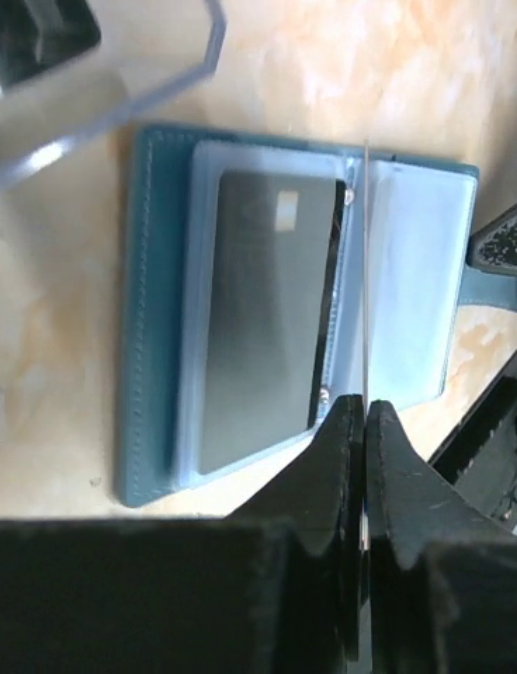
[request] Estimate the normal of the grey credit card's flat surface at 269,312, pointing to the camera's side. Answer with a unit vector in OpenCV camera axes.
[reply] x=0.63, y=0.26, z=-0.73
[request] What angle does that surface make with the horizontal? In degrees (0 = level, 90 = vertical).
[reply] 2°
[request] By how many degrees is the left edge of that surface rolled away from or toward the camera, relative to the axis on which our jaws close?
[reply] 48° toward
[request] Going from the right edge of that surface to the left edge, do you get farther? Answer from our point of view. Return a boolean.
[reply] false
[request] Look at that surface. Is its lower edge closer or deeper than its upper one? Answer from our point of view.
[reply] deeper
